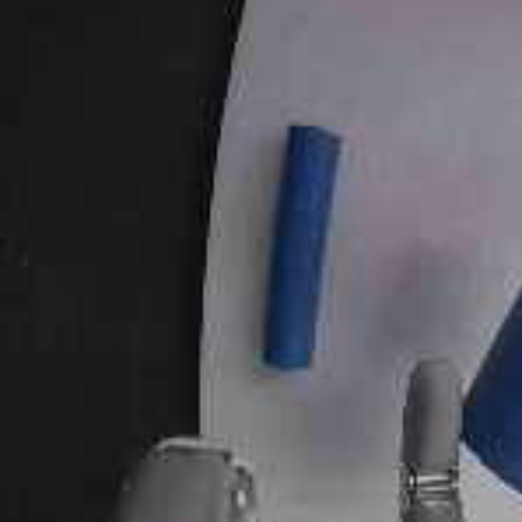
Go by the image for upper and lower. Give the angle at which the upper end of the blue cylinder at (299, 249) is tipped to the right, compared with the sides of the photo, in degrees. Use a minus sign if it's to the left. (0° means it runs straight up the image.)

8

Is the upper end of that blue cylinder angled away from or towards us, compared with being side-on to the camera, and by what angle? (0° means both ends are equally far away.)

Towards by 5°.

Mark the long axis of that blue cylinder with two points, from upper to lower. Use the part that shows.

(318, 127) and (286, 369)

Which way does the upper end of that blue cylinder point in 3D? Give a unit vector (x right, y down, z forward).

[0.12, -0.99, -0.12]

